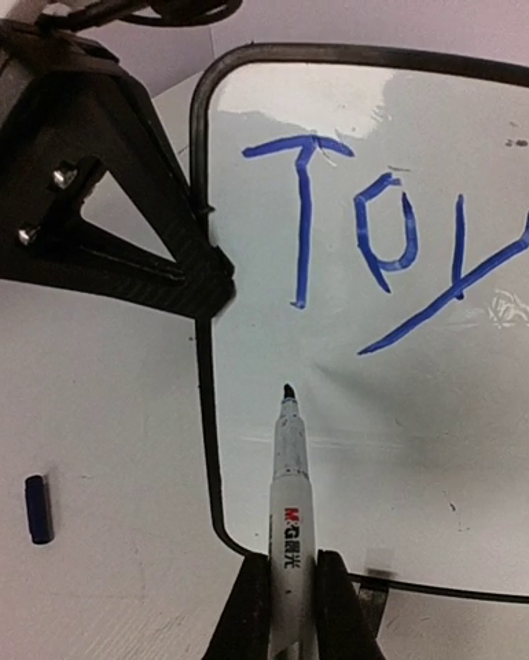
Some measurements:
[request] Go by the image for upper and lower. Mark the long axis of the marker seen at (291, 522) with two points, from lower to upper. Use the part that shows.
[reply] (293, 659) and (290, 385)
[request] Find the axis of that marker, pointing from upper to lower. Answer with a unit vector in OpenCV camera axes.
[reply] (-0.04, 0.49, -0.87)
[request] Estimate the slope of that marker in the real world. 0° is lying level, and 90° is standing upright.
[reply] 22 degrees
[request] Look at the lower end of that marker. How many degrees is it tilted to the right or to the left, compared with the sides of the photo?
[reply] 1 degree to the right
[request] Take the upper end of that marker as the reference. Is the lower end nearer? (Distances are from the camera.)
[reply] yes
